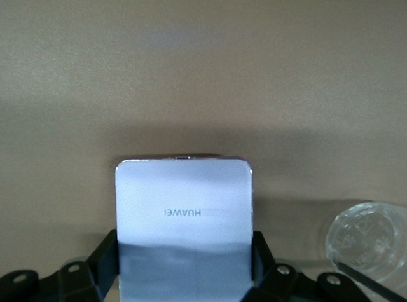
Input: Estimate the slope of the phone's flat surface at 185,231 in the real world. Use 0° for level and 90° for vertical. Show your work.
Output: Normal (right, down, forward): x=-0.01, y=0.01, z=-1.00
Up: x=0.11, y=0.14, z=-0.98
Result: 10 degrees
